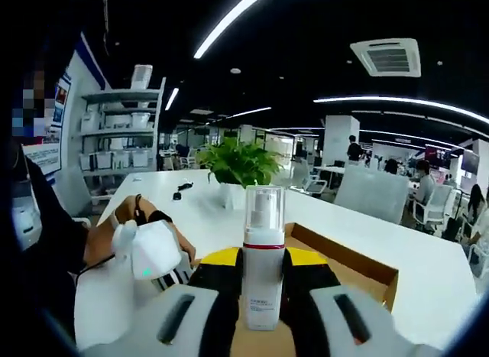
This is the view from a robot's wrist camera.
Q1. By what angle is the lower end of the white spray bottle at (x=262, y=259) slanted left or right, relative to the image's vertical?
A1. left by 1 degree

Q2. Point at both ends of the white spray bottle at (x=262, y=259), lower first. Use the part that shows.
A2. (x=260, y=330) and (x=263, y=185)

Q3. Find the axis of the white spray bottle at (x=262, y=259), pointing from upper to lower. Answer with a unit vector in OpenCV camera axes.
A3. x=-0.03, y=0.99, z=-0.16

